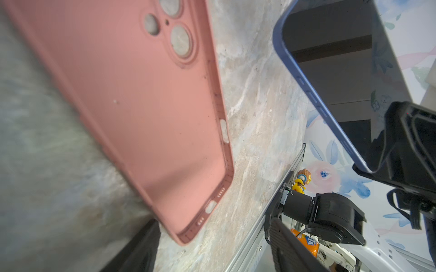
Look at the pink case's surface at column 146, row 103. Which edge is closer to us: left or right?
the left edge
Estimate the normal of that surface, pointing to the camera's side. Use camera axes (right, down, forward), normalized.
[0.79, 0.19, -0.59]
